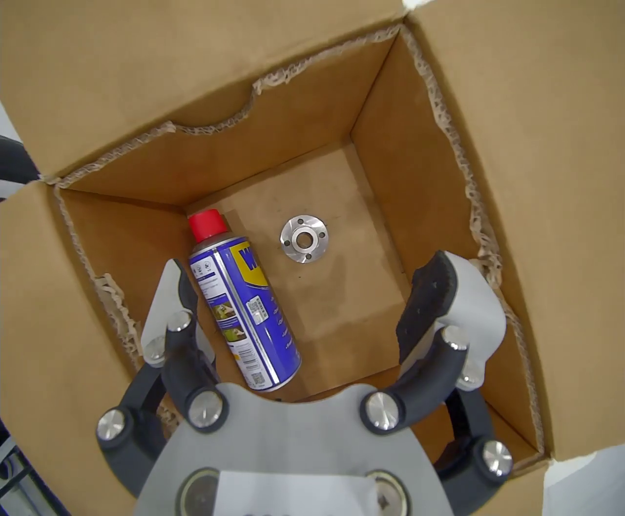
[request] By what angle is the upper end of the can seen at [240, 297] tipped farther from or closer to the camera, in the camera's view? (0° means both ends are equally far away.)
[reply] closer to the camera by 8 degrees
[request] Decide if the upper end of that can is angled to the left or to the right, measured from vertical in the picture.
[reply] to the left
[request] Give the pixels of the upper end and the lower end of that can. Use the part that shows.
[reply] [203, 211] and [279, 387]
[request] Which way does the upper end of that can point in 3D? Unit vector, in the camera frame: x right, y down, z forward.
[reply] x=-0.38, y=-0.92, z=-0.09
